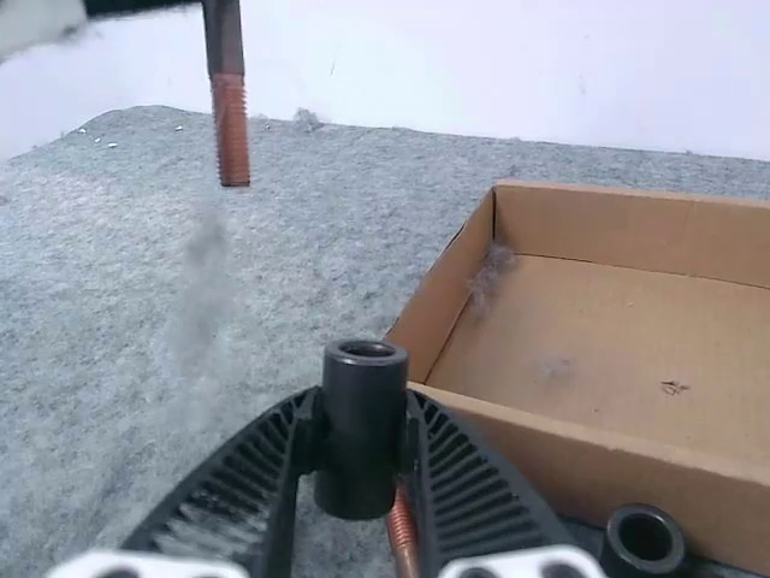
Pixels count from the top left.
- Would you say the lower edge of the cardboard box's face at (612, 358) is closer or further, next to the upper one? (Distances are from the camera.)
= Closer.
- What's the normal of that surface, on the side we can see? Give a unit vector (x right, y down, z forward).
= x=-0.12, y=-0.80, z=-0.59
